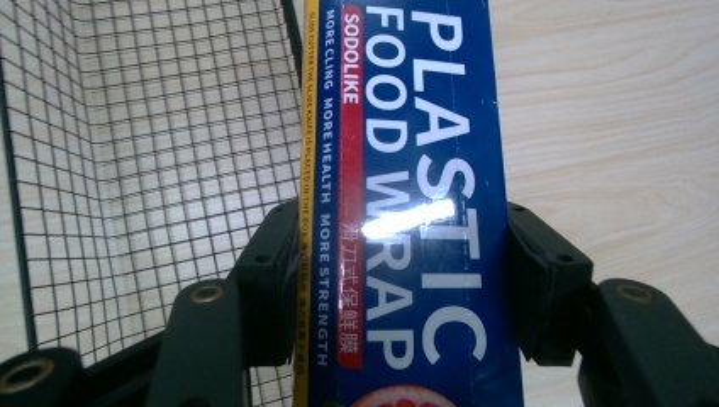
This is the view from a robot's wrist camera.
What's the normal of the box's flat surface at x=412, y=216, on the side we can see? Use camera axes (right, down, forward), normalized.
(0.14, -0.23, -0.96)
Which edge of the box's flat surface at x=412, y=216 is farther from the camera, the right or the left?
The right edge.
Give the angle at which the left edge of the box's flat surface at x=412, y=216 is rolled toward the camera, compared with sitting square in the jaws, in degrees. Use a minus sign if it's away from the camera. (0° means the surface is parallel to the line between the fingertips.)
8
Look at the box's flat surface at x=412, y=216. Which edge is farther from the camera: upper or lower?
The upper edge.
